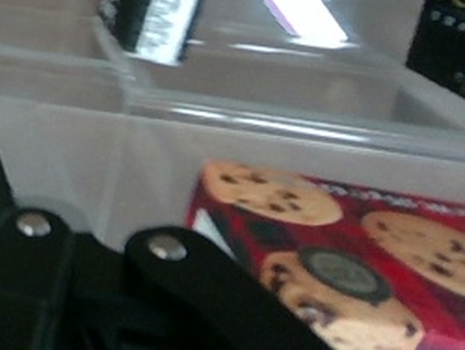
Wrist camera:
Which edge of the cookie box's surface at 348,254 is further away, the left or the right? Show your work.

Normal (right, down, forward): [0.25, -0.87, -0.42]
Result: the right edge

